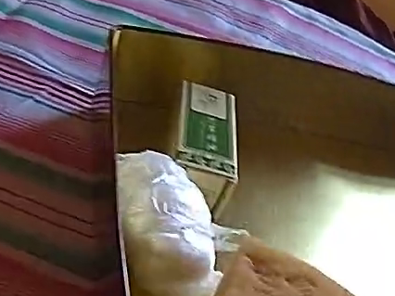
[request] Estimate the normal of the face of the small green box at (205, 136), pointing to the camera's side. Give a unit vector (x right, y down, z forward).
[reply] (0.34, -0.70, -0.63)
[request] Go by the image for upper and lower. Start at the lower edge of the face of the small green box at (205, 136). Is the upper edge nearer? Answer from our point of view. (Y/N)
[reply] N
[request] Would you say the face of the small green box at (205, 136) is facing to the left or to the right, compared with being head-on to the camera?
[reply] right
